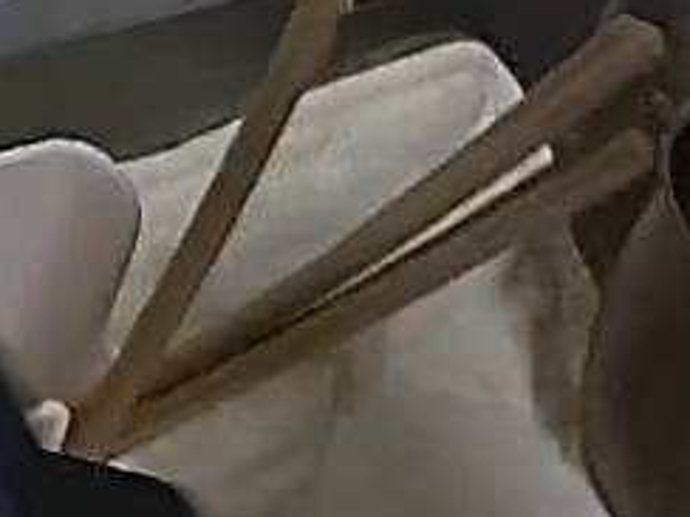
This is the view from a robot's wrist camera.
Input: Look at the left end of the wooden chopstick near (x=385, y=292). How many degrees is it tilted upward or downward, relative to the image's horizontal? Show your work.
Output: Ends: left (x=112, y=433); right (x=649, y=137)
Result: 29 degrees downward.
